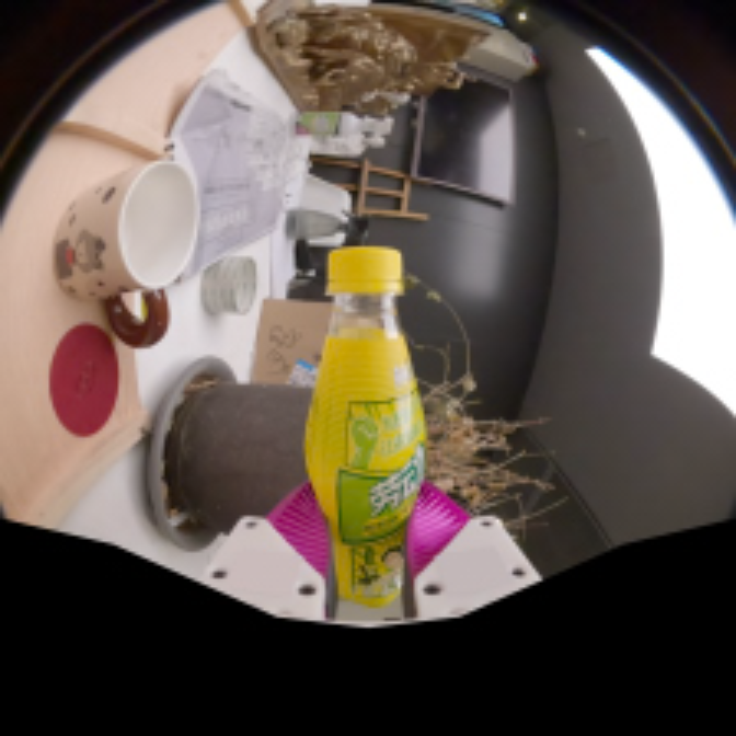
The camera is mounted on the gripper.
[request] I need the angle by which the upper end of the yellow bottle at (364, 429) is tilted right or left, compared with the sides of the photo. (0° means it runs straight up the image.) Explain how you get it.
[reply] Ends: upper (366, 247); lower (363, 606)
Result: 0 degrees
